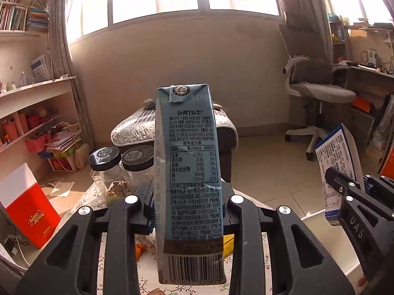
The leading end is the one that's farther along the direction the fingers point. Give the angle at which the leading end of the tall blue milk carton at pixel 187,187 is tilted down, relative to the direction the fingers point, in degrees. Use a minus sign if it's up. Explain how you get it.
Ends: upper 185,84; lower 188,286
Axis, lower to upper (right, down, forward): x=-0.04, y=-0.96, z=0.27
Fingers: x=-0.08, y=-0.36, z=0.93
Result: -53
